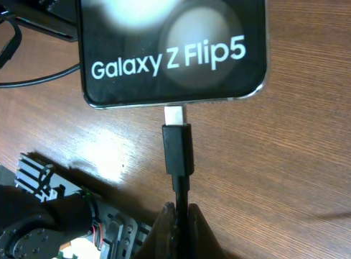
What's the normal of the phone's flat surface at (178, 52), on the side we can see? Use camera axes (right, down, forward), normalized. [-0.41, 0.08, -0.91]
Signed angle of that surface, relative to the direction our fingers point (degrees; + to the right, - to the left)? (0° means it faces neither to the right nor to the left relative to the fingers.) -23
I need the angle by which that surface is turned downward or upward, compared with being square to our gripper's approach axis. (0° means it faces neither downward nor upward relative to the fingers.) upward by 19 deg
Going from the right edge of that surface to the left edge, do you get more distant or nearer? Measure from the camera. more distant
